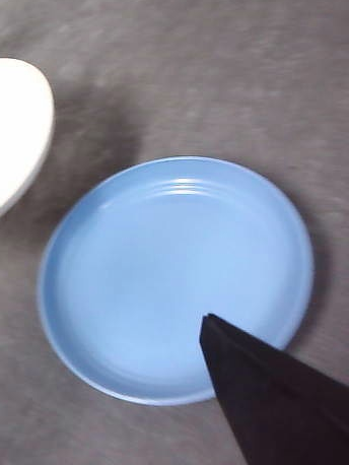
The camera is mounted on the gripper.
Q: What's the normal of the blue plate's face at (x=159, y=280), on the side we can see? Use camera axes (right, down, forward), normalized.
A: (-0.21, -0.45, -0.87)
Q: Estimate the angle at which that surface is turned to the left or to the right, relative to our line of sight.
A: To the left by 14°
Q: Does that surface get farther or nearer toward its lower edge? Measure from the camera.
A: Nearer
